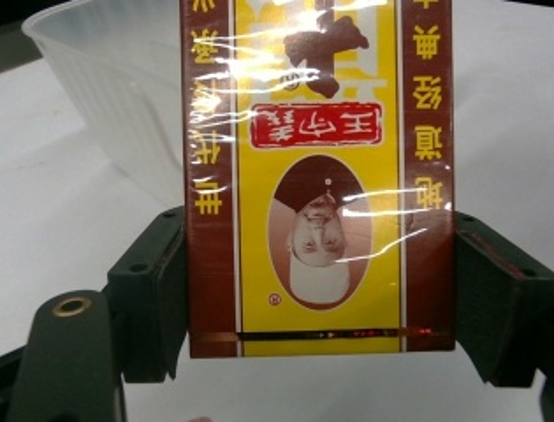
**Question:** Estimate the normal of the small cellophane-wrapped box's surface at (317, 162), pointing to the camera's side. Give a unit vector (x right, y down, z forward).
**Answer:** (0.00, 0.12, -0.99)

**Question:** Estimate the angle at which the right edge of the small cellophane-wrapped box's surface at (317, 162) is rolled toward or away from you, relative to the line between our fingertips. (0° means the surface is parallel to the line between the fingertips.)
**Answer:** 0 degrees

